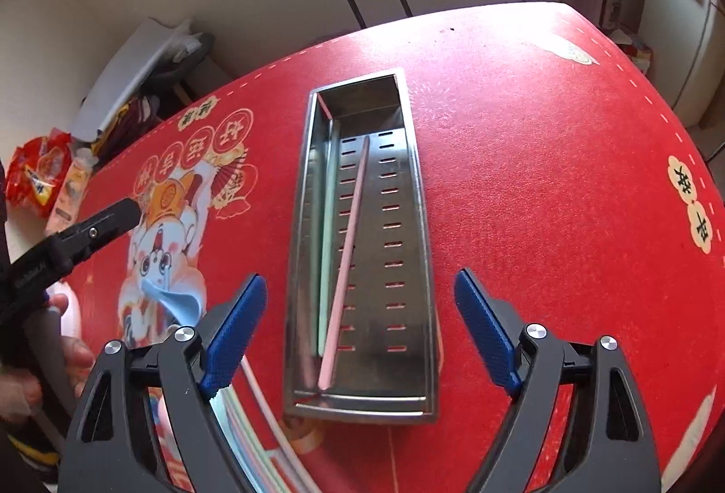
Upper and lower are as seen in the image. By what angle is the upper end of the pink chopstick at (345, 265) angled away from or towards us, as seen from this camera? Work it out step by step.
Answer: Ends: upper (367, 138); lower (323, 390)
Axis, lower to upper (right, down, forward): (0.14, -0.94, 0.31)
Result: away by 17°
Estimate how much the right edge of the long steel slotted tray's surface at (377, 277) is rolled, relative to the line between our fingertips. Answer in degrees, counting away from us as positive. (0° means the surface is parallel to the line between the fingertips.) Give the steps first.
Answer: Normal (right, down, forward): (-0.26, -0.32, -0.91)
Line between the fingertips: (1.00, 0.00, 0.02)
Result: -16
